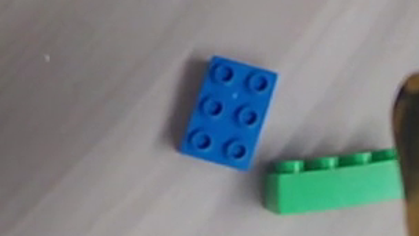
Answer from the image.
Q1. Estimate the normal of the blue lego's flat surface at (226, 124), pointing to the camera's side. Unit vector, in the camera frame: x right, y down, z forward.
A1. x=0.10, y=-0.05, z=-0.99

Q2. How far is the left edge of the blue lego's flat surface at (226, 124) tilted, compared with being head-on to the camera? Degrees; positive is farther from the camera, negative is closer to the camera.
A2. -7

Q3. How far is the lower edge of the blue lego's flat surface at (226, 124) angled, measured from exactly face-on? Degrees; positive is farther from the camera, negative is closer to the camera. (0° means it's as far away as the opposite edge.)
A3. -2

